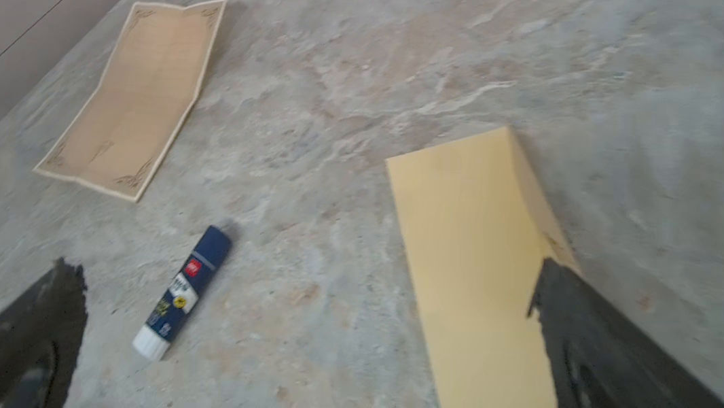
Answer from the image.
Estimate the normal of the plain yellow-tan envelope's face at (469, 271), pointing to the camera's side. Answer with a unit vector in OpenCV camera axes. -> (-0.24, -0.47, -0.85)
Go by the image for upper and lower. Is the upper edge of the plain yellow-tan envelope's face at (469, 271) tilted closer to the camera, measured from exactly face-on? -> Nope
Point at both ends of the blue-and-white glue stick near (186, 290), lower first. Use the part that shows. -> (144, 357) and (223, 231)
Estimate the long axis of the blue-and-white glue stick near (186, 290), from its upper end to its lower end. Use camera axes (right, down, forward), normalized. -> (-0.46, 0.83, -0.32)
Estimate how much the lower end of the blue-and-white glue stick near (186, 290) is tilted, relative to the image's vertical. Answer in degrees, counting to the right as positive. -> -32
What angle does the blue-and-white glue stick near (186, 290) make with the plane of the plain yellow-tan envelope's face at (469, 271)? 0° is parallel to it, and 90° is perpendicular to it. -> 0°
